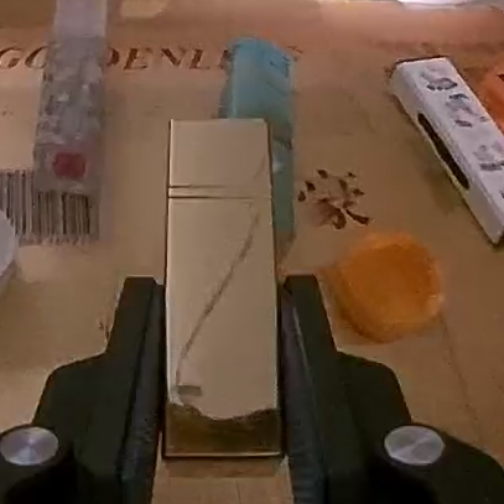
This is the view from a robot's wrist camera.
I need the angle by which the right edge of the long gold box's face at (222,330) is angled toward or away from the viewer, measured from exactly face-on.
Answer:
away from the viewer by 2 degrees
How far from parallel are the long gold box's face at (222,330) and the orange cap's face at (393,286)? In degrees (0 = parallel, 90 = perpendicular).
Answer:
11 degrees
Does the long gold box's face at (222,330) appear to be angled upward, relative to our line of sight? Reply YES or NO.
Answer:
YES
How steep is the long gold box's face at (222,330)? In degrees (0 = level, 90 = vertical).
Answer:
10 degrees
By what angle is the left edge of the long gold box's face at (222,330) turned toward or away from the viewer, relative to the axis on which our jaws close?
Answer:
toward the viewer by 1 degree
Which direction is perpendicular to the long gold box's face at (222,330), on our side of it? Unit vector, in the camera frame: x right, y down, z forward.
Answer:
x=0.06, y=-0.48, z=-0.88
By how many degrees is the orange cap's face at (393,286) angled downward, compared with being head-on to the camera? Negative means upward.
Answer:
-21
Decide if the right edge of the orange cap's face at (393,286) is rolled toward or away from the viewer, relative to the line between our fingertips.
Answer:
away from the viewer
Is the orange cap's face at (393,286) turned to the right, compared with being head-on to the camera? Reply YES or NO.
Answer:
YES
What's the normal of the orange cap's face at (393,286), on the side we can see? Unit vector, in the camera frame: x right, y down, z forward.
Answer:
x=0.21, y=-0.36, z=-0.91
